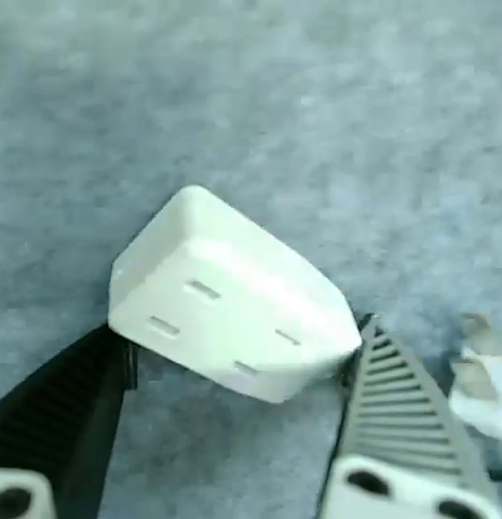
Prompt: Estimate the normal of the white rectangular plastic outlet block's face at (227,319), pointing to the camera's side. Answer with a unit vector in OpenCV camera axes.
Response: (0.03, 0.64, -0.77)

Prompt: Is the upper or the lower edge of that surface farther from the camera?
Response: Lower.

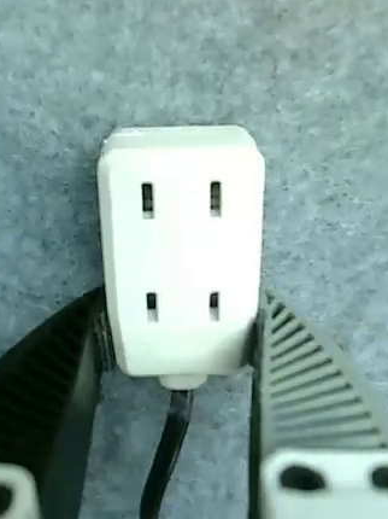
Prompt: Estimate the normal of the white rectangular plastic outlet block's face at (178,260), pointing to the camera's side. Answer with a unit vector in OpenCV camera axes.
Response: (0.07, 0.42, -0.90)

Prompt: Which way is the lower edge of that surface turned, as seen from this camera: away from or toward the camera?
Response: Away.

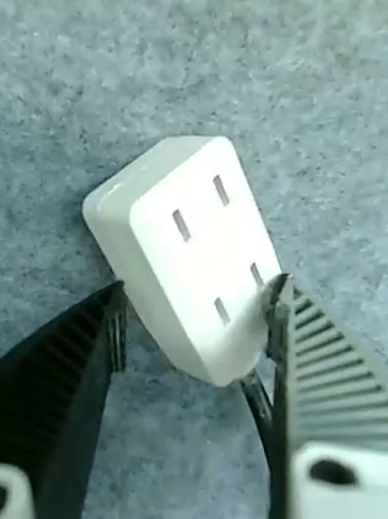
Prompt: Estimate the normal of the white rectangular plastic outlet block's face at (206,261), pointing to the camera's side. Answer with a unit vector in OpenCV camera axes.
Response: (0.53, 0.24, -0.81)

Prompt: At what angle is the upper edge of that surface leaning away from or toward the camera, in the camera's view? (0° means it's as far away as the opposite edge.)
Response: 17 degrees toward.

